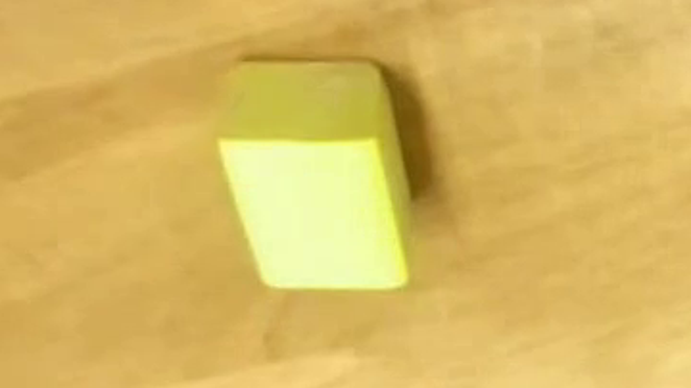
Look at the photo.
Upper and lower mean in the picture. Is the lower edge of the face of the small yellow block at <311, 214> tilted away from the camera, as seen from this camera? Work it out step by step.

Normal (right, down, forward): [-0.23, 0.54, -0.81]
Result: yes

